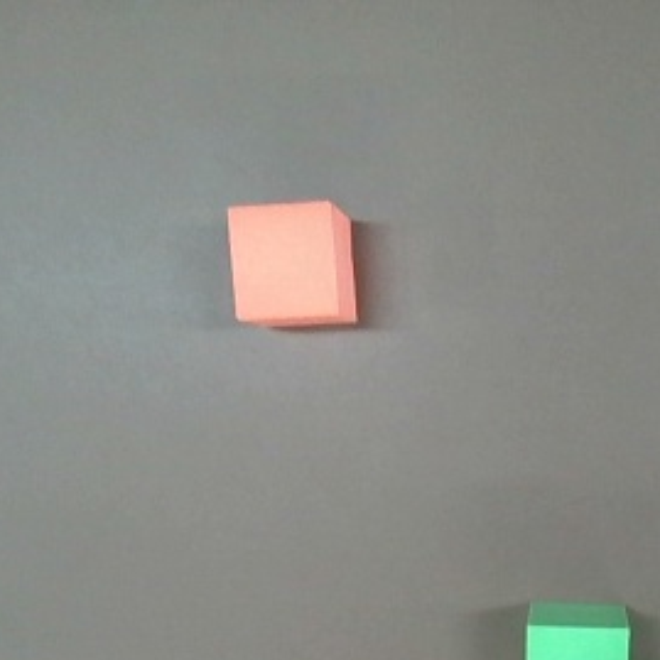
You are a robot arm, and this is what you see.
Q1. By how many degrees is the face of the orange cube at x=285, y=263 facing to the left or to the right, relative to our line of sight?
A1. Left by 13 degrees.

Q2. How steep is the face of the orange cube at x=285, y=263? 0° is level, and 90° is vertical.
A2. 1 degree.

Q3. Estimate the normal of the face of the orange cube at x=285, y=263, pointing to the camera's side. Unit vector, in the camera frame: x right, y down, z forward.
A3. x=-0.18, y=-0.04, z=-0.98

